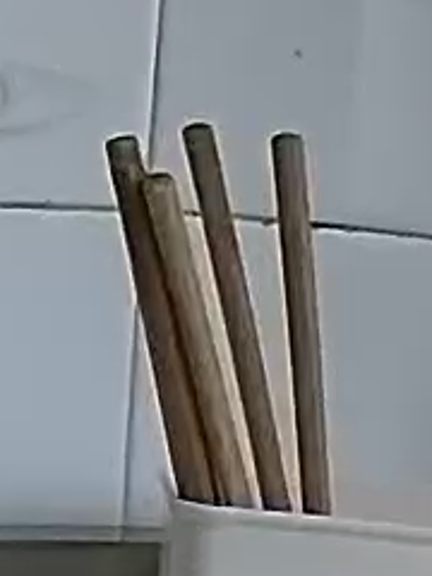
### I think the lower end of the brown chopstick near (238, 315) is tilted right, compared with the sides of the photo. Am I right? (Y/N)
Y

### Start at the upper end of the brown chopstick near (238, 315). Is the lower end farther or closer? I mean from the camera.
Farther.

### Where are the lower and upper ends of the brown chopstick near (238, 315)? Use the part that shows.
(277, 511) and (197, 120)

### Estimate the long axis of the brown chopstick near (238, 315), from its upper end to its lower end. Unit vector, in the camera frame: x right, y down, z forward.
x=0.18, y=0.90, z=0.39

